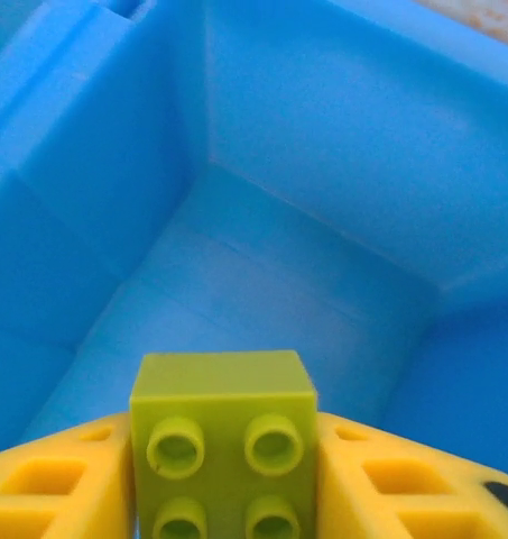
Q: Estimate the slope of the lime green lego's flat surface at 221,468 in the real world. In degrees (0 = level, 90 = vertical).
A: 26 degrees
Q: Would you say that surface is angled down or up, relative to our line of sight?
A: Down
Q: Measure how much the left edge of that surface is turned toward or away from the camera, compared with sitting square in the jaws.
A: Toward by 2 degrees
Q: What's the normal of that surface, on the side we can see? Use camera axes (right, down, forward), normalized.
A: [0.10, 0.20, -0.97]
